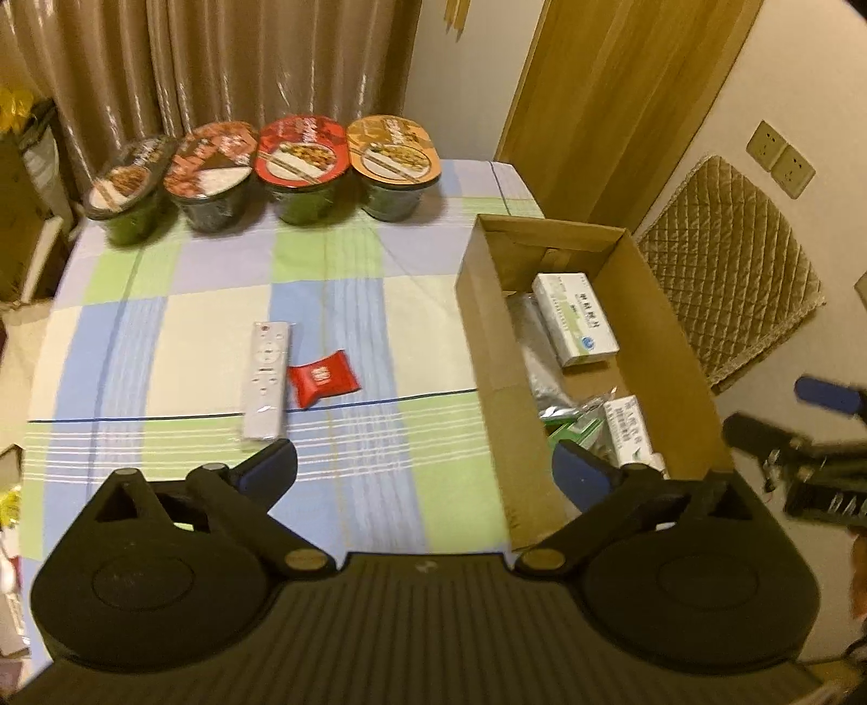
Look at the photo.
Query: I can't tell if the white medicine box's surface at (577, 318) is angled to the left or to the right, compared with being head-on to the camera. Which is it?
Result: right
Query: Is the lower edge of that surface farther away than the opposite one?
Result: no
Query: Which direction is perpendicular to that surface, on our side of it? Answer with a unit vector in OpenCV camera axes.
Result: [0.15, -0.48, -0.87]
